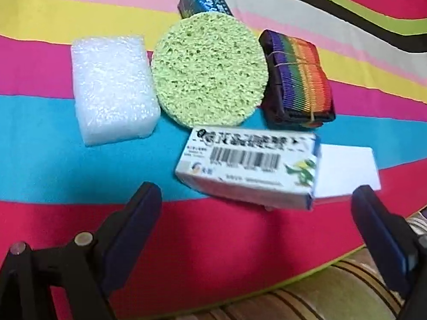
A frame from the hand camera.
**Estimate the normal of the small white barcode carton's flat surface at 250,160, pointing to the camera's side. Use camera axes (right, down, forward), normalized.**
(-0.37, -0.45, -0.81)

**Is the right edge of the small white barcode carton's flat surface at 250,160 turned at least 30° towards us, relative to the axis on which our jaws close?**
No

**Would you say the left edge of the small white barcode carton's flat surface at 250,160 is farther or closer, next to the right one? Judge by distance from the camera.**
Farther

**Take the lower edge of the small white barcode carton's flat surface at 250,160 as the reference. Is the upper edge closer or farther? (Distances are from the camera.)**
Farther

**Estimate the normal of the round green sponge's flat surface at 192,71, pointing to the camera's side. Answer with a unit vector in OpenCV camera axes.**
(0.33, 0.14, -0.93)

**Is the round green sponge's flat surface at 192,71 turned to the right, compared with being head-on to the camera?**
Yes

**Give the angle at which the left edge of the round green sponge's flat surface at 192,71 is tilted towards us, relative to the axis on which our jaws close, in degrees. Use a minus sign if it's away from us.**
28

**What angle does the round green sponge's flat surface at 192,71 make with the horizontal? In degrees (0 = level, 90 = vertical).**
25°

